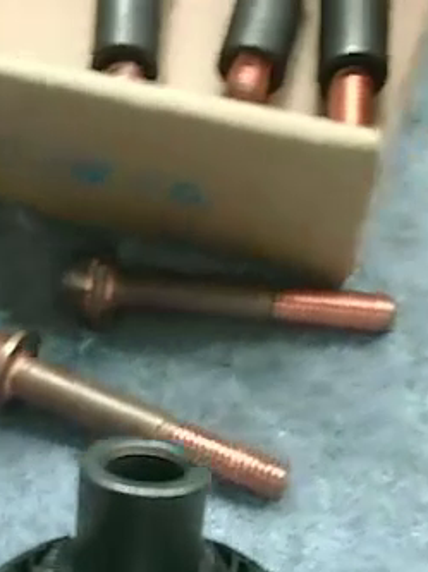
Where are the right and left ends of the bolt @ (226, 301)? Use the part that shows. (394, 315) and (62, 286)
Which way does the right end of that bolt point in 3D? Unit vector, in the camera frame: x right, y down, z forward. [1.00, 0.09, -0.04]
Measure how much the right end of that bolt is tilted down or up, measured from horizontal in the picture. 5° down
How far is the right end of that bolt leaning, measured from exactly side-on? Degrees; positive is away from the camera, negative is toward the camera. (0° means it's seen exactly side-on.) -1
